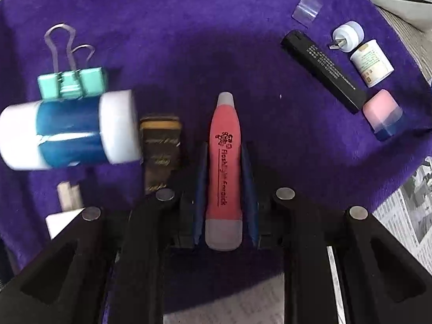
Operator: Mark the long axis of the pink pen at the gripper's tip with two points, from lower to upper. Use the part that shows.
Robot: (223, 250) and (225, 92)
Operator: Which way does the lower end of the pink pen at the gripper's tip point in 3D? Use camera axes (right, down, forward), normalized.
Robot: [-0.02, 0.98, -0.21]
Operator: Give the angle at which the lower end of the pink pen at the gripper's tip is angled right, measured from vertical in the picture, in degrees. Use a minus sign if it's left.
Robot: -1
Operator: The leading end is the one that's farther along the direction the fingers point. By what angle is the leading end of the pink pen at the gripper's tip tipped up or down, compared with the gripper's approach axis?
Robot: Up by 45°.
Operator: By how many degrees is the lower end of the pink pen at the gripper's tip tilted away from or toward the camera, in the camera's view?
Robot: Toward the camera by 11°.
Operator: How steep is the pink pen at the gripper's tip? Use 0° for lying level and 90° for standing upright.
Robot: 1°.
